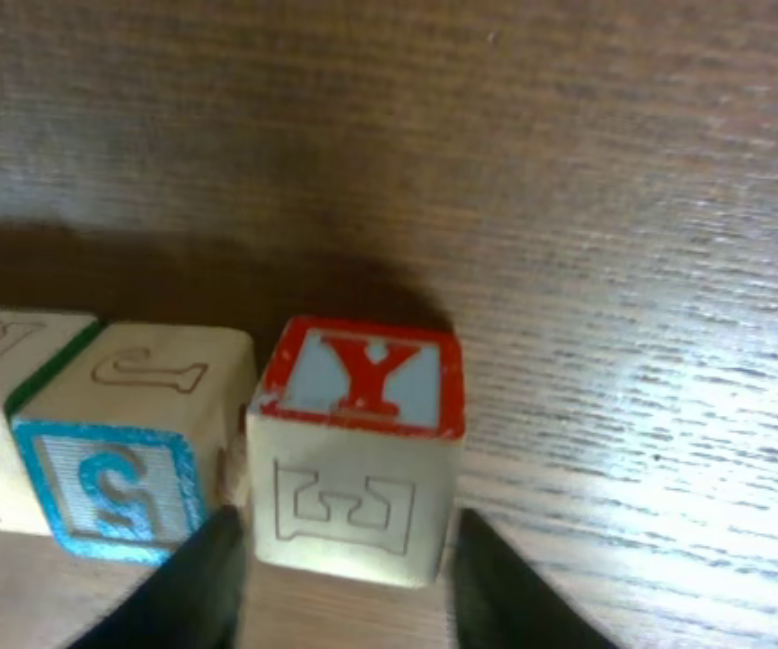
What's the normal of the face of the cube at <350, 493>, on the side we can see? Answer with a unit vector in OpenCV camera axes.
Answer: x=-0.08, y=0.43, z=-0.90
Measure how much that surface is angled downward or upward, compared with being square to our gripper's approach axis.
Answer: 1° down.
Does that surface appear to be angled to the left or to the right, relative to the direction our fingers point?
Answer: Left.
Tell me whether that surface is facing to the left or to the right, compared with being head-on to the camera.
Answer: Left.
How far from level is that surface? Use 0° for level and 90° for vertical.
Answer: 3°.
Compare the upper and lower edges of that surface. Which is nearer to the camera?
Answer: Upper.
